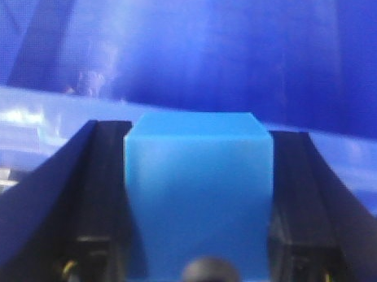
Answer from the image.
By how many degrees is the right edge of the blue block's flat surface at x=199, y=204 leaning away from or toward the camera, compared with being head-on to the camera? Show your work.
Normal (right, down, forward): [0.03, 0.29, -0.96]
Result: away by 4 deg
